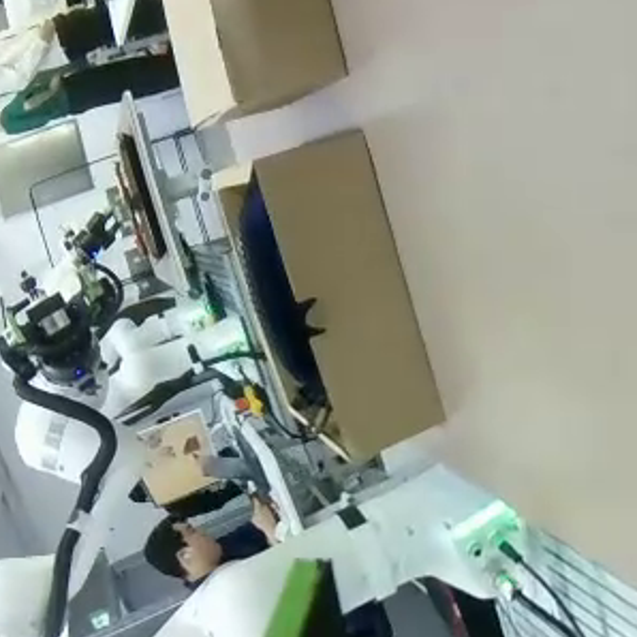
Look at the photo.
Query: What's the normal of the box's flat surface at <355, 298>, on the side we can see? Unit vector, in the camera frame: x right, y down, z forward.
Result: (0.29, 0.12, -0.95)
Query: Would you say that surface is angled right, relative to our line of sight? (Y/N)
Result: Y
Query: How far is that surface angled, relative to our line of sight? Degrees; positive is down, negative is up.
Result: 6
